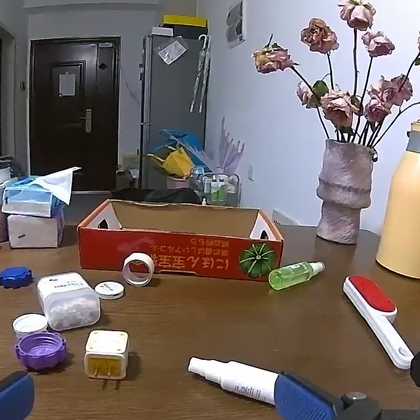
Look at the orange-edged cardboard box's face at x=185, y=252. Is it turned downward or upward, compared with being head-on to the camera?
Downward.

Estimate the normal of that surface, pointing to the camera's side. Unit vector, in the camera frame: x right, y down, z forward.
x=0.04, y=0.26, z=-0.96

